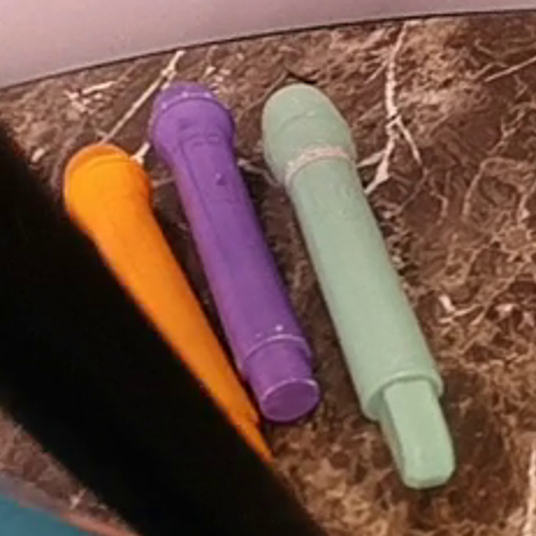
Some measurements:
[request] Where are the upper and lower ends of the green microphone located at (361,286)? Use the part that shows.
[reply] (288,86) and (434,487)
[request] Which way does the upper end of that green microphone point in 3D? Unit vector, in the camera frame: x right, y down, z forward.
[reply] x=-0.19, y=-0.70, z=0.69
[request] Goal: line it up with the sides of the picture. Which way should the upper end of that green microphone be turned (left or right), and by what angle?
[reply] Turn it right by 20°
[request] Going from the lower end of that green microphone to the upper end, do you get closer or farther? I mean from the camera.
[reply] Farther
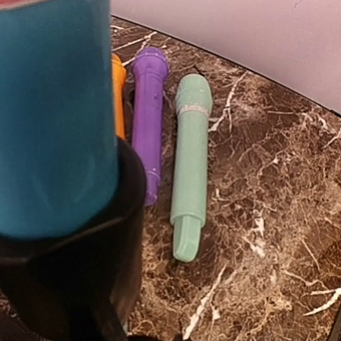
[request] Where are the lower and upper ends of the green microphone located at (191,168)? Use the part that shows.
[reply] (186,261) and (193,74)
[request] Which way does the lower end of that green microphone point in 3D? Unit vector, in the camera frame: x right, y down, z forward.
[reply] x=-0.07, y=0.80, z=-0.60
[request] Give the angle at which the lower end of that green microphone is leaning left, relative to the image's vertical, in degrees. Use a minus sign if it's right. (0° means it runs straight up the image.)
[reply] 2
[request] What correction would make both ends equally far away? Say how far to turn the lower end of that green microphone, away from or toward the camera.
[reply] Turn it away from the camera by 41°
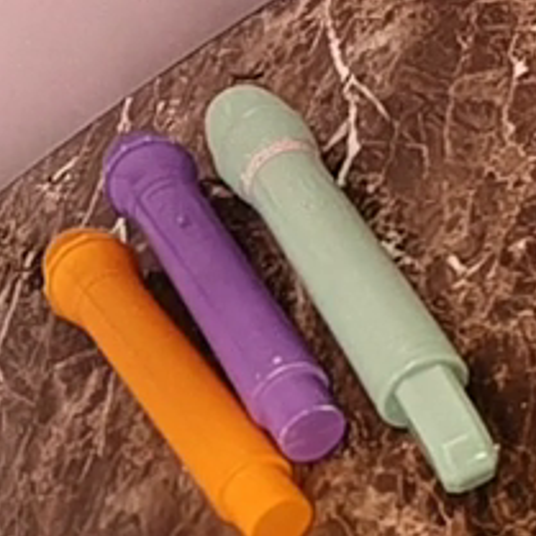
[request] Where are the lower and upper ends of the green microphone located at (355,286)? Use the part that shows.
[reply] (478,487) and (222,92)
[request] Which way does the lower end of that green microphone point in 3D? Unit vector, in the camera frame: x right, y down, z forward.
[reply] x=0.33, y=0.59, z=-0.74
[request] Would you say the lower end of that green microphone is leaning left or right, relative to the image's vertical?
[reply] Right
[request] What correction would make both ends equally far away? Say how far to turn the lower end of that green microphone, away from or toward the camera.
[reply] Turn it away from the camera by 48°
